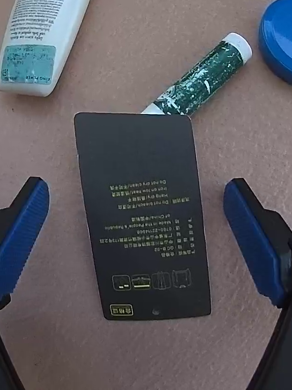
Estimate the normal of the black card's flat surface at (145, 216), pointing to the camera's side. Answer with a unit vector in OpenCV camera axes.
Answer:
(-0.10, 0.14, -0.99)
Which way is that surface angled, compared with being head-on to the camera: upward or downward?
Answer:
Down.
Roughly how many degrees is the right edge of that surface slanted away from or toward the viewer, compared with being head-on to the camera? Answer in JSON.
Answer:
{"direction": "toward", "degrees": 6}
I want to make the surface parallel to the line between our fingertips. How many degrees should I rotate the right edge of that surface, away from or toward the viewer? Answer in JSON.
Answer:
{"turn": "away", "degrees": 8}
